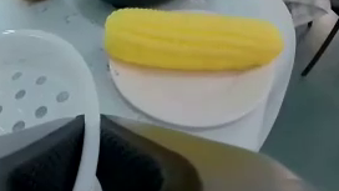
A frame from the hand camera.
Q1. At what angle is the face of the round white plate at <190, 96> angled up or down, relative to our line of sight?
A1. Up by 33 degrees.

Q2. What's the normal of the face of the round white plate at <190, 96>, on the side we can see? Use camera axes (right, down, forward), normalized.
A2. x=0.05, y=-0.55, z=-0.84

